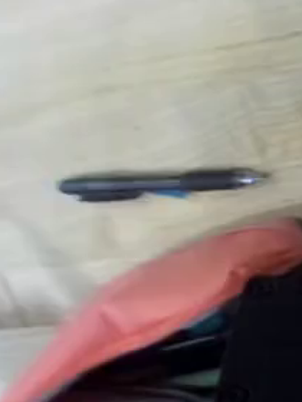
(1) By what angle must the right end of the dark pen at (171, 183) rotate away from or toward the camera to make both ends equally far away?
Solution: turn it away from the camera by 42°
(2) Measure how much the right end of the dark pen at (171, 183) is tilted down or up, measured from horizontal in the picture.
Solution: up by 4°
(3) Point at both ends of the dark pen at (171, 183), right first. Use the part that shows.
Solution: (268, 175) and (59, 192)
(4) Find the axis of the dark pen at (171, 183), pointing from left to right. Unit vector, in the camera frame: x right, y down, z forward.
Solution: (0.74, -0.06, -0.67)
